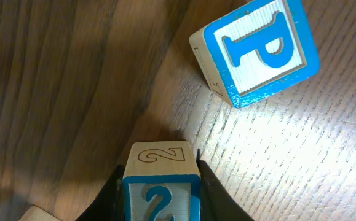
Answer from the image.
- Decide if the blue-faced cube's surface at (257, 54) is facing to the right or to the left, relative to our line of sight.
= To the right.
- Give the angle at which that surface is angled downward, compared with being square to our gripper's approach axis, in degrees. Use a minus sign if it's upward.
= -9
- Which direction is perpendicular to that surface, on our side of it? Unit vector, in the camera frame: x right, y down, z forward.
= (0.08, 0.28, -0.96)
